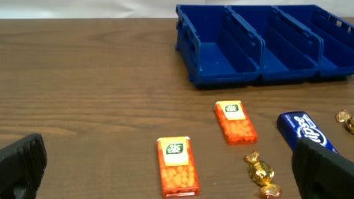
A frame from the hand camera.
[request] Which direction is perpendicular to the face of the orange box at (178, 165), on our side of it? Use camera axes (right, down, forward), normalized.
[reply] (0.06, -0.70, -0.71)
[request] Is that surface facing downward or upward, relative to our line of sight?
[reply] Up
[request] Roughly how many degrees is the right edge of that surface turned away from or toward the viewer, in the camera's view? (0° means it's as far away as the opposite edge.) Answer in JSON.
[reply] {"direction": "away", "degrees": 4}
